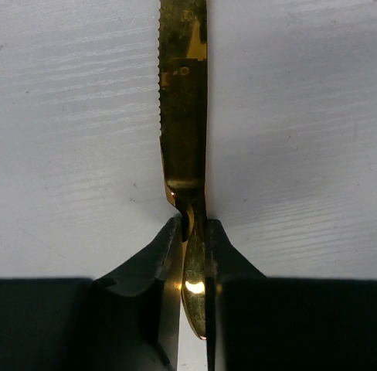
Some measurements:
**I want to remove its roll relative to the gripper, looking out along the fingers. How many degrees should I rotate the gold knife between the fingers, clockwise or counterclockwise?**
turn it 2 degrees clockwise

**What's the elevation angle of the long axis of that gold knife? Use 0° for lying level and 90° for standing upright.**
3 degrees

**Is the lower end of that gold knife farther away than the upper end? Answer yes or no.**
yes

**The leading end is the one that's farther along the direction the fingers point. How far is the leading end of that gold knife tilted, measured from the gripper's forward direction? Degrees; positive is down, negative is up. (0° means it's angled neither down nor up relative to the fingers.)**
-67

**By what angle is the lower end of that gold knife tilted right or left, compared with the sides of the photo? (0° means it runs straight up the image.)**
3 degrees right

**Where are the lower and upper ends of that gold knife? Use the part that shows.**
(196, 338) and (177, 0)

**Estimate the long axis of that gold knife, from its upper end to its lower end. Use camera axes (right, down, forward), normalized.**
(0.05, 0.90, 0.44)

